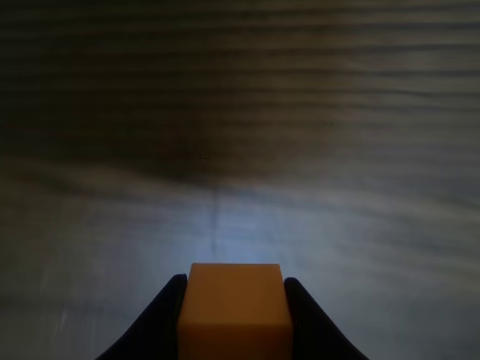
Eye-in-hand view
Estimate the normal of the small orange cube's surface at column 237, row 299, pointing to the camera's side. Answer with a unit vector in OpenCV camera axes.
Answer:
[0.06, -0.93, -0.37]
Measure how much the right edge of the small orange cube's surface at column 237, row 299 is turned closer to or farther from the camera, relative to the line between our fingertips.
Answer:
Farther by 3°.
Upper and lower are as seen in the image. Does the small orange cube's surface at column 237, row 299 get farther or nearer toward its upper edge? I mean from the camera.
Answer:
Farther.
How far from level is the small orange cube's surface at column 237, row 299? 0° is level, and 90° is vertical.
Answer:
83°.
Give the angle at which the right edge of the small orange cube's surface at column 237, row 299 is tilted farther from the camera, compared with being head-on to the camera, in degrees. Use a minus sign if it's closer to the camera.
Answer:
5
